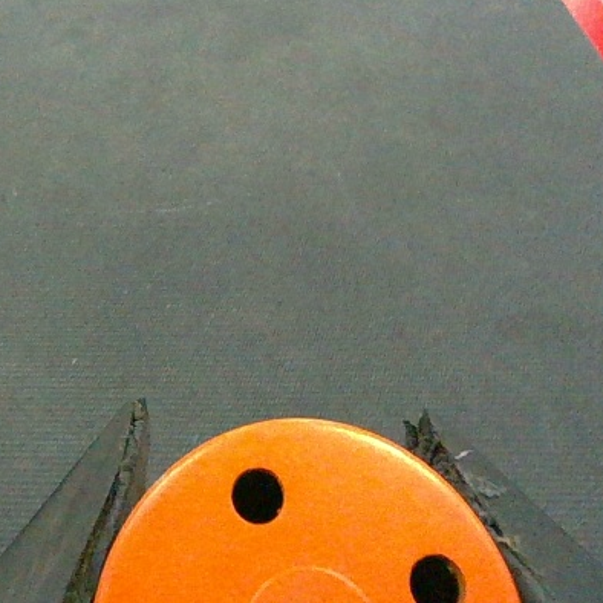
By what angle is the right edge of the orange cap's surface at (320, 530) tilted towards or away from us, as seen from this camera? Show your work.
Normal (right, down, forward): x=0.05, y=-0.56, z=-0.83
Result: 5° away
